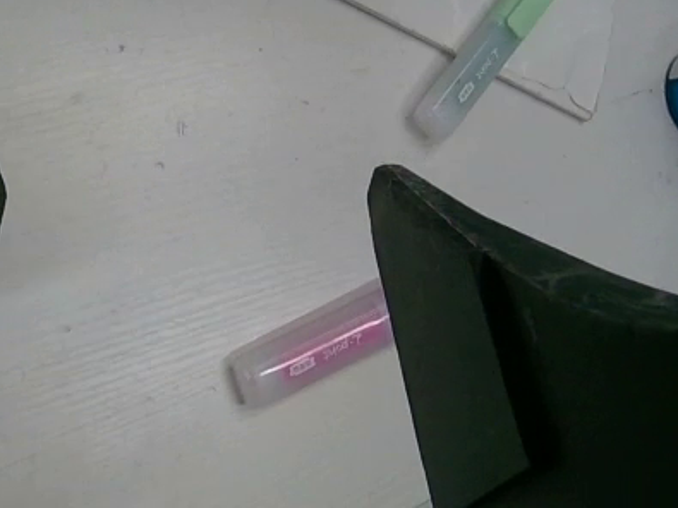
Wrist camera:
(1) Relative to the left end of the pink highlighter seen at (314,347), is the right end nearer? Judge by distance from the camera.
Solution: No.
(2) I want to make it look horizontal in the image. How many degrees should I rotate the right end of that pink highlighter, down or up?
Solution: Turn it 26 degrees down.
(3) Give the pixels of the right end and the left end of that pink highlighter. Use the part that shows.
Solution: (393,307) and (234,387)
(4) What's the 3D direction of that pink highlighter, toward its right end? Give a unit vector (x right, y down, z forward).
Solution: [0.83, -0.39, 0.40]
